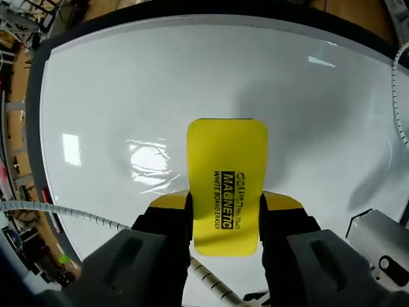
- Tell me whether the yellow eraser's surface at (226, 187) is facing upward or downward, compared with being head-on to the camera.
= down
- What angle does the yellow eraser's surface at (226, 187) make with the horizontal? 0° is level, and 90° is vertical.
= 2°
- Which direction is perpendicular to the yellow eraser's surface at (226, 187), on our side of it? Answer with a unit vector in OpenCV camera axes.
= (-0.16, 0.20, -0.97)
